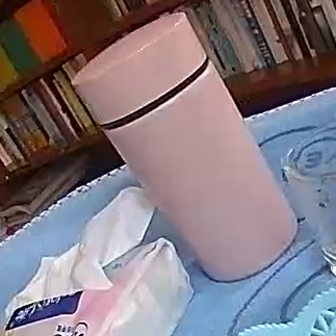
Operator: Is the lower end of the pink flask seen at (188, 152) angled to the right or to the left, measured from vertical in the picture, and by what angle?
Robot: right by 34°
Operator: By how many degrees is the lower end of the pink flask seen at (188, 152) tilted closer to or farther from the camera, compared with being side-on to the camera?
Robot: farther by 24°
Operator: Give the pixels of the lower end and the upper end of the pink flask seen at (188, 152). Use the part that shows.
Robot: (265, 266) and (115, 42)
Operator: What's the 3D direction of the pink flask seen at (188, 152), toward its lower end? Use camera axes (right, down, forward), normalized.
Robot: [0.54, 0.75, 0.39]
